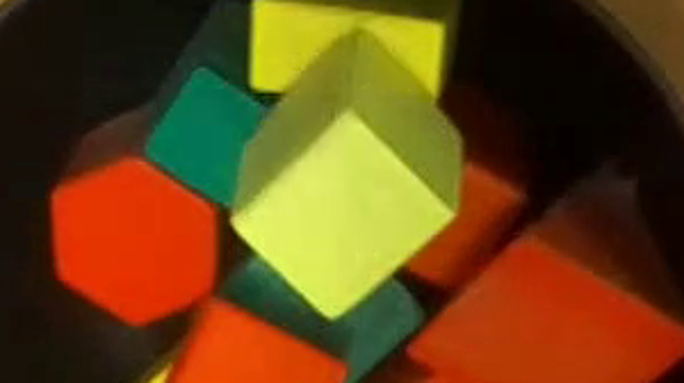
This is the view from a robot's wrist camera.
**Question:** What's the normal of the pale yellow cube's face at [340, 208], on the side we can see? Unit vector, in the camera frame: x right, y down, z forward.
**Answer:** x=-0.15, y=0.41, z=-0.90

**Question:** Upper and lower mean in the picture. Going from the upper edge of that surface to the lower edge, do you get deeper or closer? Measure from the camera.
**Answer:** deeper

